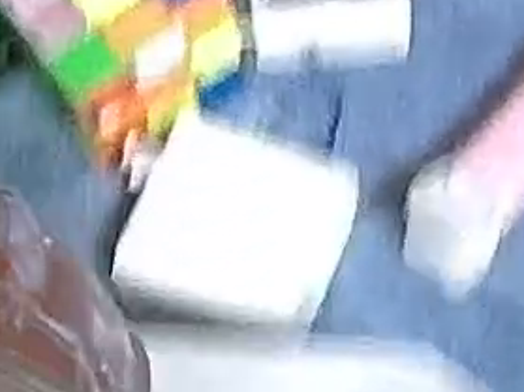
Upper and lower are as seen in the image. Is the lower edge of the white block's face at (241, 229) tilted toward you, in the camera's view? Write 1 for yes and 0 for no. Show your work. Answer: Normal (right, down, forward): [-0.08, -0.41, -0.91]
Result: 1
